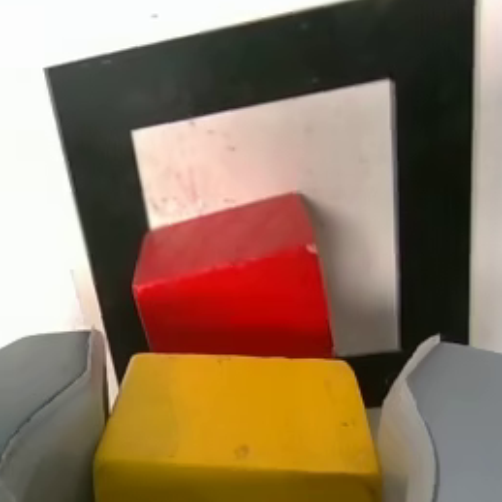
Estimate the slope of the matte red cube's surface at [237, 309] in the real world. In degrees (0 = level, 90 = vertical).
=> 3 deg.
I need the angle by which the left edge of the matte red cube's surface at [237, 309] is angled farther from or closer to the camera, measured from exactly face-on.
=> 0 deg.
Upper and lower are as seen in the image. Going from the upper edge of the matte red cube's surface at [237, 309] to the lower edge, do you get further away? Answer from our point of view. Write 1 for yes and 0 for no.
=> 1
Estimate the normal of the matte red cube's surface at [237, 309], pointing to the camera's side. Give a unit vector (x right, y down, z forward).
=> x=0.01, y=0.29, z=-0.96
